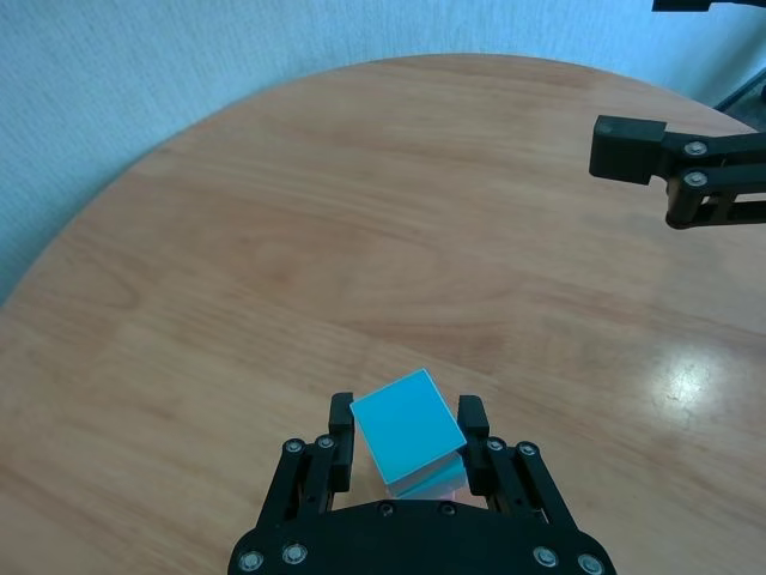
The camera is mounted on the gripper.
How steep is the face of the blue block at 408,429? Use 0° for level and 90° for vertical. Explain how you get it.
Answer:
Normal (right, down, forward): [-0.07, -0.53, -0.85]
Up: [-0.12, -0.55, -0.83]
Result: 4 degrees
